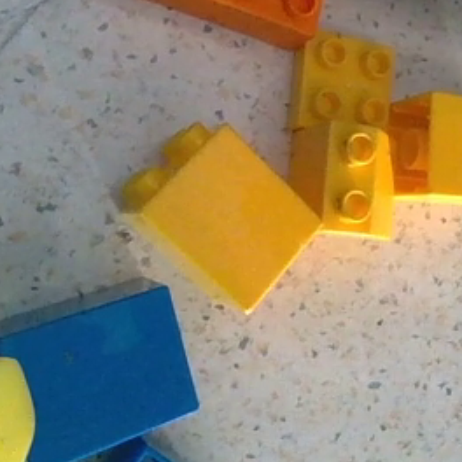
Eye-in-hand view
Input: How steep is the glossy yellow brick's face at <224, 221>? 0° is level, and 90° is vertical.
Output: 1 degree
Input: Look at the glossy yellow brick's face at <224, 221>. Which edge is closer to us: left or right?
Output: left
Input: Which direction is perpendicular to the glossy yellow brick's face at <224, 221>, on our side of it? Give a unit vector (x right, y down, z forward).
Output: x=0.27, y=0.02, z=-0.96
